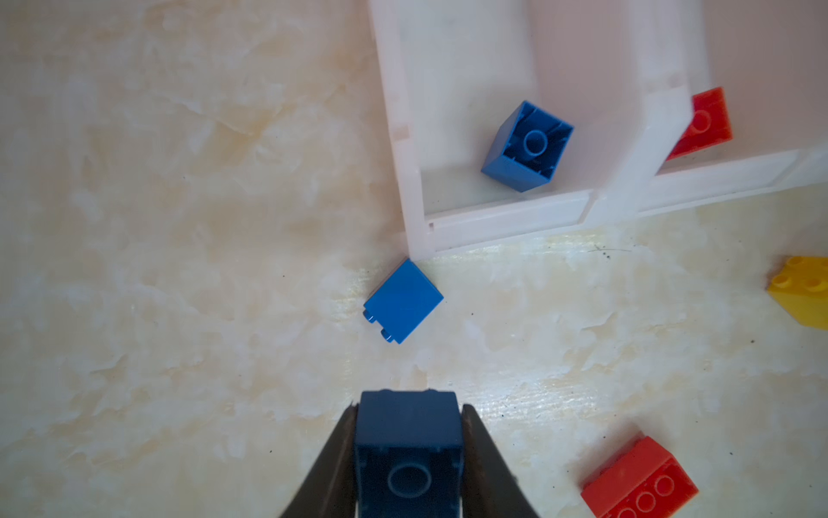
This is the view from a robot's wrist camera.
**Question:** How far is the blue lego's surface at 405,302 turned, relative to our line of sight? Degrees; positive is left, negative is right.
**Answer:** -1

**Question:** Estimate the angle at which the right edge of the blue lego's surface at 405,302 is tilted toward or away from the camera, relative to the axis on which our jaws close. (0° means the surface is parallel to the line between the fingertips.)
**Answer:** 1 deg away

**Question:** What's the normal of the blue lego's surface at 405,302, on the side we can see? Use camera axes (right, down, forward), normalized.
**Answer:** [0.04, 0.06, -1.00]

